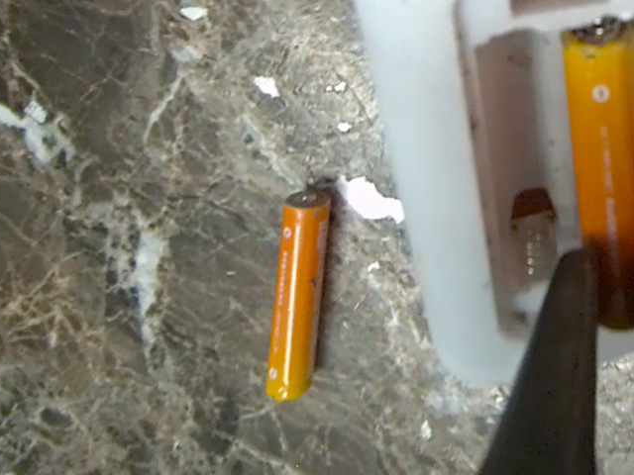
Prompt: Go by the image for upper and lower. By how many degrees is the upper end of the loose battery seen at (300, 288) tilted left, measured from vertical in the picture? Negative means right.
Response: -6

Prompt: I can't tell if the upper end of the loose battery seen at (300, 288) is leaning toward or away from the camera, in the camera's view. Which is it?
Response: toward

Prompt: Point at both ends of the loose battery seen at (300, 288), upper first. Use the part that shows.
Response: (311, 186) and (287, 402)

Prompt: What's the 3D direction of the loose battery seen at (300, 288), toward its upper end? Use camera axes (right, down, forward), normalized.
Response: x=0.04, y=-0.92, z=-0.40

